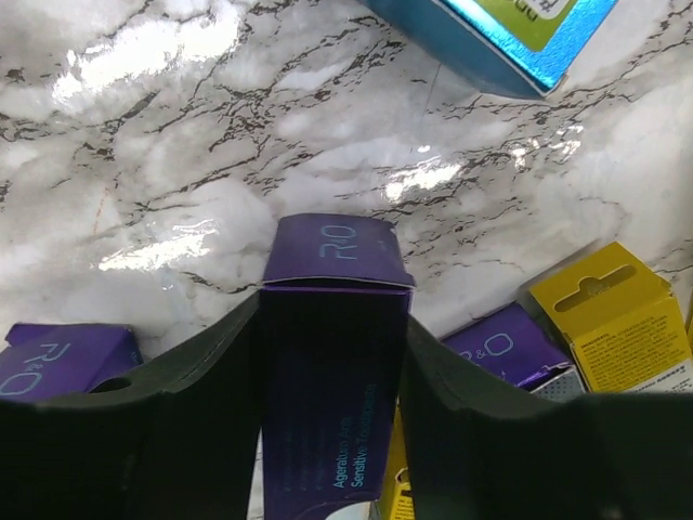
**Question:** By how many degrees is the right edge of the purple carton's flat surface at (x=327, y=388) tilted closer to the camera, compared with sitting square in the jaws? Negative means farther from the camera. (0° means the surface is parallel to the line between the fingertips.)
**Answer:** -2

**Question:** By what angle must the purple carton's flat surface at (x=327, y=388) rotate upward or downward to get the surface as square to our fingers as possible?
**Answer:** Turn it 25° down

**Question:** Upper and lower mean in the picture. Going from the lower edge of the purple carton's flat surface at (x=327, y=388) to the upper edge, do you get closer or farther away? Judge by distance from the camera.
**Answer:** Closer

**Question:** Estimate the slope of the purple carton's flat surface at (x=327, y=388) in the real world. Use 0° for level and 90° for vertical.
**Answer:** 5°

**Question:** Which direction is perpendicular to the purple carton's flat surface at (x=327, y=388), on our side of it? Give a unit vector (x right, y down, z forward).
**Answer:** [0.02, 0.42, -0.91]

